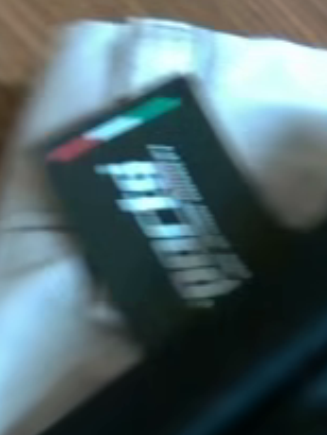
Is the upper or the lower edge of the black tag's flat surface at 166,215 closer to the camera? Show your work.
Normal (right, down, forward): [0.26, -0.38, -0.89]
Result: lower

